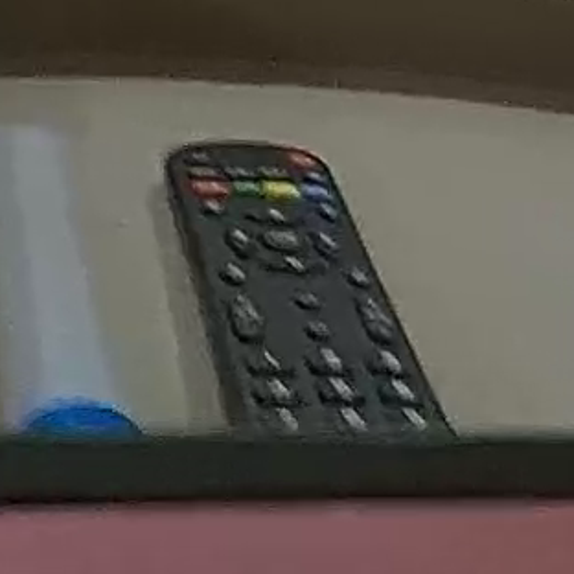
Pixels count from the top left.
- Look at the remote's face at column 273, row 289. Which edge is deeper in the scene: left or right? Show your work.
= Normal (right, down, forward): x=0.16, y=-0.81, z=-0.57
Result: the right edge
